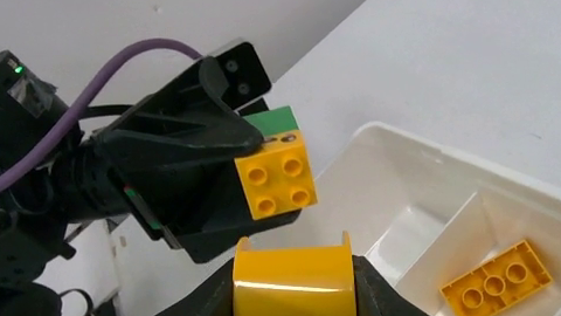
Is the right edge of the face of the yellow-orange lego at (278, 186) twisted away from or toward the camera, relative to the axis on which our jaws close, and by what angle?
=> 4° away
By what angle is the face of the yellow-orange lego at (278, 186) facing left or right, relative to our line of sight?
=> 0°
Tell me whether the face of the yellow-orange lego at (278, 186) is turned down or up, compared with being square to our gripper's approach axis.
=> up
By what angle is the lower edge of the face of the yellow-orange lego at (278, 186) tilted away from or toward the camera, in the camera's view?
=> 22° away
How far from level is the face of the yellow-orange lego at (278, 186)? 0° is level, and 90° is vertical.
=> 72°
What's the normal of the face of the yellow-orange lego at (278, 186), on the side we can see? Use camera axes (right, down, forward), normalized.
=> (0.00, 0.32, -0.95)
